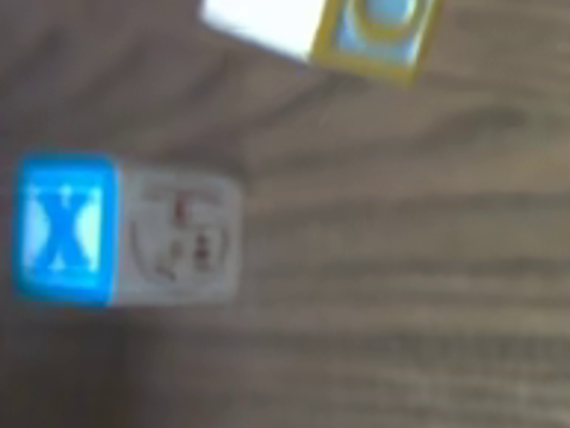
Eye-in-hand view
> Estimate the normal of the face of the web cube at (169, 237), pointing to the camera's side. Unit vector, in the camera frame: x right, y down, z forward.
(0.70, 0.08, -0.71)
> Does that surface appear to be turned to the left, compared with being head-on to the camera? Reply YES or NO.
NO
